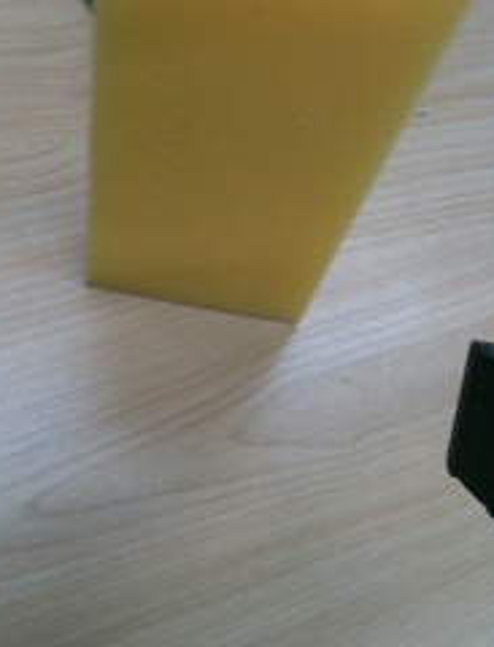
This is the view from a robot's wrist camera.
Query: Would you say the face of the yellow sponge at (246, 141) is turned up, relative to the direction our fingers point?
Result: no
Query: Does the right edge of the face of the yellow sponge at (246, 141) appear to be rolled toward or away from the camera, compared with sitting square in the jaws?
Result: toward
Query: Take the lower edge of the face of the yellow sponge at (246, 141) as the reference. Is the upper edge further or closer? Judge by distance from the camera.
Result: closer
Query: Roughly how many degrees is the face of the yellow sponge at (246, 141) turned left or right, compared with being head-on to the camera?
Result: 3° left
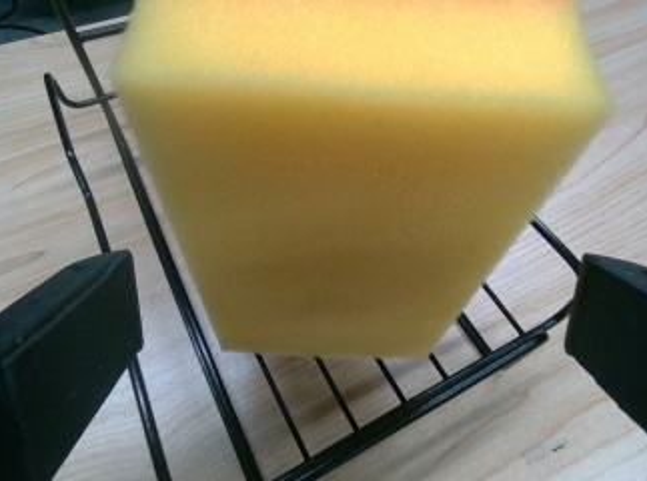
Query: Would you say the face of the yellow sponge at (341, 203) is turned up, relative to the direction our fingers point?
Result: no
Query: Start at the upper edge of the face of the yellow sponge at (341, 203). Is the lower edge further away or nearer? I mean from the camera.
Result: further away
